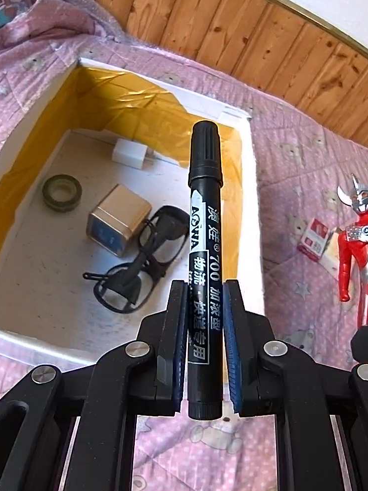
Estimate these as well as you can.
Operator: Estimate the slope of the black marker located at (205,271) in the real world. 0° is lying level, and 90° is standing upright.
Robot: 12°.
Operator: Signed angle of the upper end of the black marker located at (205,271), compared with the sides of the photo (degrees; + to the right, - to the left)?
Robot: 0
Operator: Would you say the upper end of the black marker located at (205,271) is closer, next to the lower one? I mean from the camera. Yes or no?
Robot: No.
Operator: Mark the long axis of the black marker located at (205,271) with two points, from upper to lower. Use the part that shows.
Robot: (205,121) and (204,420)
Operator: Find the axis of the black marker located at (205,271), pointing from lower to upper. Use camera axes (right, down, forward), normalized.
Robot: [0.03, -0.95, 0.31]
